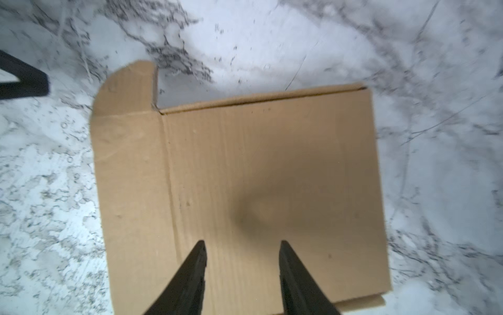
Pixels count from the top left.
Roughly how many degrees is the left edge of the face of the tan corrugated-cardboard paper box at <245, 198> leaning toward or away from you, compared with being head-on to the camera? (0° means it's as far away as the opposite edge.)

4° toward

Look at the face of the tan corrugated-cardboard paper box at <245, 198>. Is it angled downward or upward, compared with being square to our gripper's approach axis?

up

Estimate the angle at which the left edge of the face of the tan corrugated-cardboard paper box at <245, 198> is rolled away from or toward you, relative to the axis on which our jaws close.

4° toward

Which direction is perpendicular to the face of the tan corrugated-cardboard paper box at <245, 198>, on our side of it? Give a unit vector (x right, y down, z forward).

[0.10, 0.03, -0.99]

